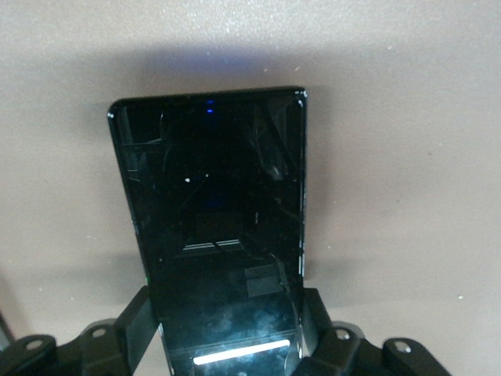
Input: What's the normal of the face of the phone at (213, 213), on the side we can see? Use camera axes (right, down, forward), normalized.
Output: (0.07, 0.37, -0.93)
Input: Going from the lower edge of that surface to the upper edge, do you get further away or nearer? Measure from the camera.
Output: nearer
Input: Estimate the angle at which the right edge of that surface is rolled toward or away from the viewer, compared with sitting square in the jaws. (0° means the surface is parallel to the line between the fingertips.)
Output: away by 4 degrees
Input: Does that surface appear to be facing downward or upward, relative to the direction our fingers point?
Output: down
